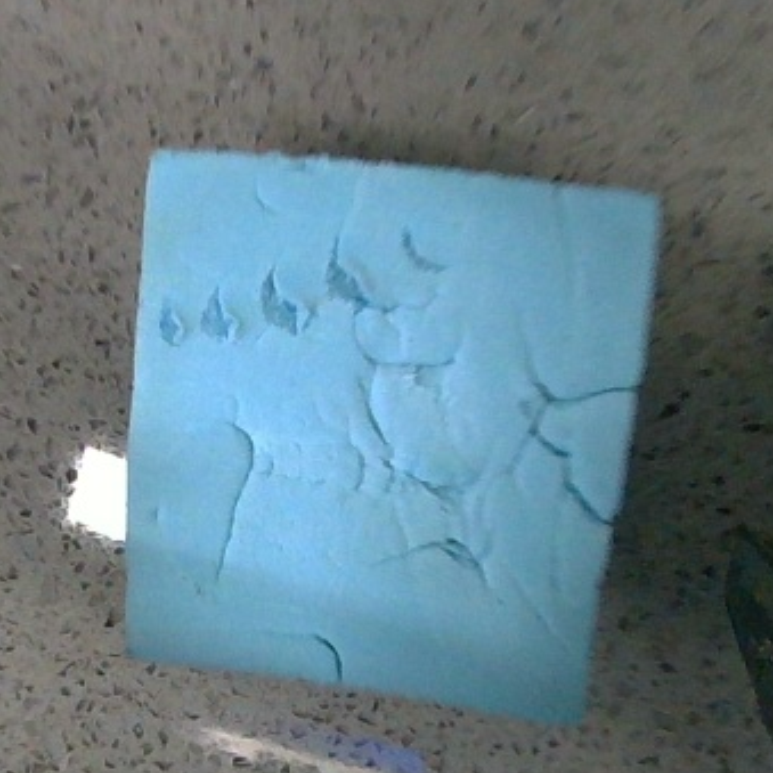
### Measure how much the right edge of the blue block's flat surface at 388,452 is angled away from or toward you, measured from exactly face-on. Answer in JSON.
{"direction": "toward", "degrees": 2}

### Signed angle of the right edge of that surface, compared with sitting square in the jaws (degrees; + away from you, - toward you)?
-10

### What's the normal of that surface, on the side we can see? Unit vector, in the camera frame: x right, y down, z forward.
(-0.03, 0.05, -1.00)

